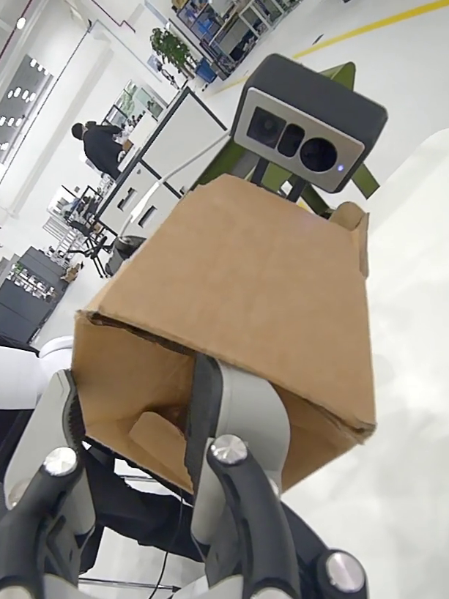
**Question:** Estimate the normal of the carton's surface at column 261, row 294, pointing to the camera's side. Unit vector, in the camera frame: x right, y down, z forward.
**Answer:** (0.34, -0.70, -0.63)

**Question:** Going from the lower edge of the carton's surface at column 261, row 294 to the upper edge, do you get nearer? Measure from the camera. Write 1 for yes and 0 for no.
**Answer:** 0

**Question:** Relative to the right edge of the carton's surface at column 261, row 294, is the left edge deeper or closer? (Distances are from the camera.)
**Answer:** Closer.

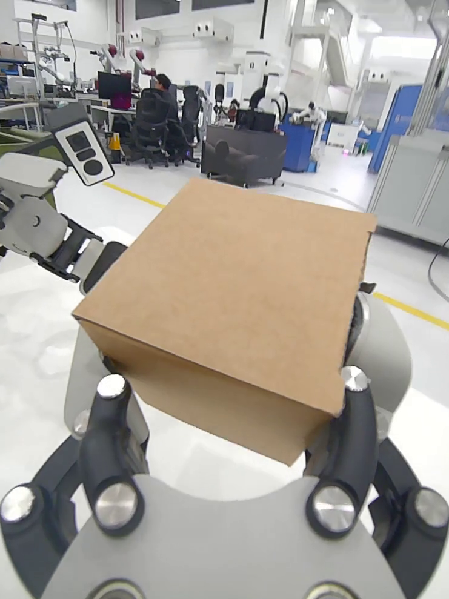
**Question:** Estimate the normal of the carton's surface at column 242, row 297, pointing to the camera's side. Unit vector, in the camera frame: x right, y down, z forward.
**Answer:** (-0.04, -0.61, -0.80)

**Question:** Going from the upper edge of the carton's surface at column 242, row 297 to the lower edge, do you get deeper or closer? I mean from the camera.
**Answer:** Closer.

